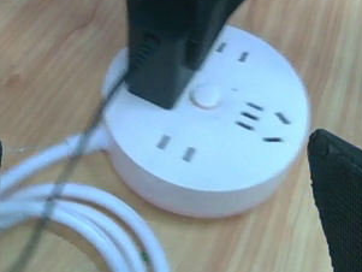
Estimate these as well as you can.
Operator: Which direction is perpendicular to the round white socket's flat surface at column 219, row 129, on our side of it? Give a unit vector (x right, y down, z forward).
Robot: [0.10, -0.50, -0.86]
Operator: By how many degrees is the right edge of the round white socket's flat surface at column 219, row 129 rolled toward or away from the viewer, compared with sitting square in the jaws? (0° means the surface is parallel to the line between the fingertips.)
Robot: 3 degrees away.
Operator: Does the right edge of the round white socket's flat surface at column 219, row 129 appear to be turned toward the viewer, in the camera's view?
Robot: No.
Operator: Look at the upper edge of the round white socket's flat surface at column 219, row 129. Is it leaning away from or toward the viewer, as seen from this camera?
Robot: Away.
